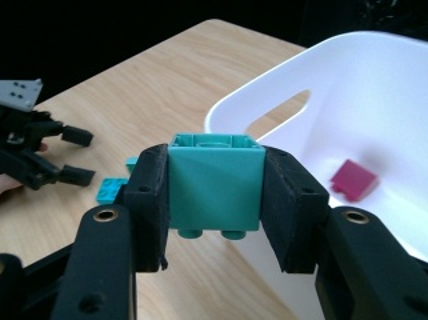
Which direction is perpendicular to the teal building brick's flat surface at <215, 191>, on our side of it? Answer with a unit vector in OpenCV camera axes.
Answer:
(0.03, 0.27, -0.96)
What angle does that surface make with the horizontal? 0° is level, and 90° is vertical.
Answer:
59°
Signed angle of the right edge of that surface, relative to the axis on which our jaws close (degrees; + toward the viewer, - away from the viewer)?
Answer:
3
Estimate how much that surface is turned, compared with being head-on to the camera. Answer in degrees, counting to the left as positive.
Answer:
-2
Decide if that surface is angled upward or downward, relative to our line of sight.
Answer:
down
